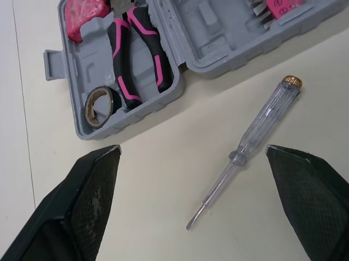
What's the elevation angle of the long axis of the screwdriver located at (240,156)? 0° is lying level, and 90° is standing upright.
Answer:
1 deg.
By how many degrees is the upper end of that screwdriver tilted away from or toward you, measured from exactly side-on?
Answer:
Toward by 4 deg.
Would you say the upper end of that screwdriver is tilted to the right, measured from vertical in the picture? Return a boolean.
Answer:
True
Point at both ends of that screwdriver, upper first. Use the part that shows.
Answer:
(297,78) and (187,229)
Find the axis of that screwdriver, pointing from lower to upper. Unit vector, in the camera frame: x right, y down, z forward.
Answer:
x=0.55, y=-0.83, z=-0.13
